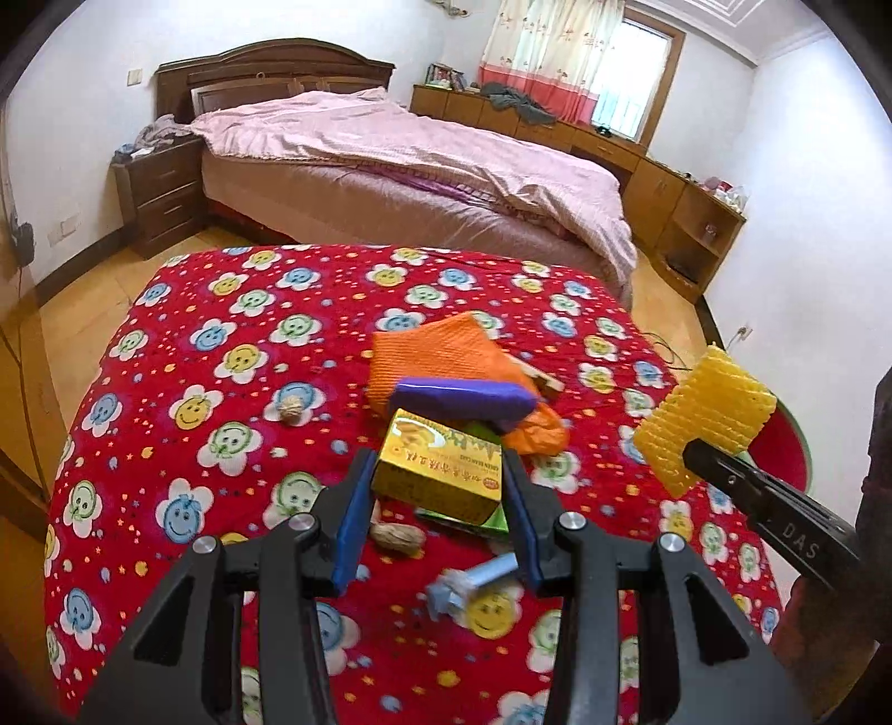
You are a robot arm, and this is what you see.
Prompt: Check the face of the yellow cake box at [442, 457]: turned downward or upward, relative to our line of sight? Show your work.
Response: Normal (right, down, forward): x=0.32, y=-0.77, z=-0.55
Result: Upward.

